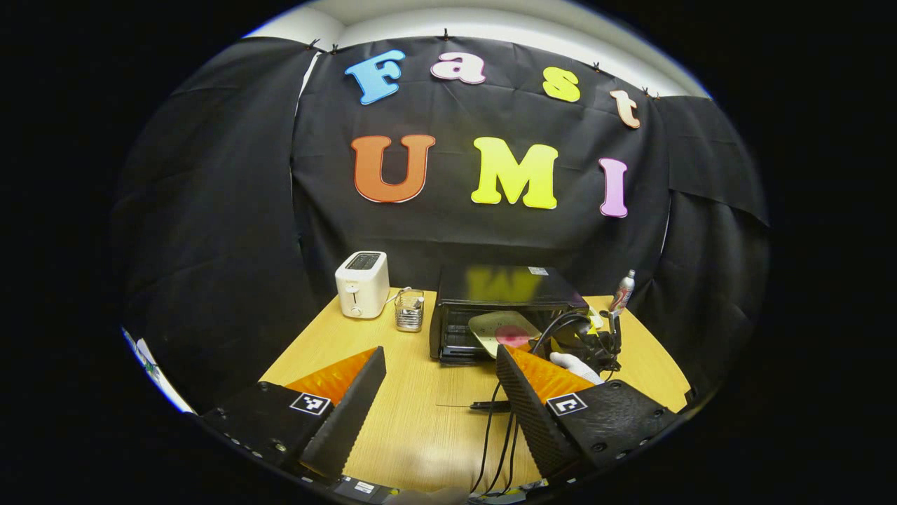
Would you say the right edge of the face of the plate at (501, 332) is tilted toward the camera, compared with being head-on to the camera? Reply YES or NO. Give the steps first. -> Normal (right, down, forward): [0.07, -0.94, -0.35]
Result: NO
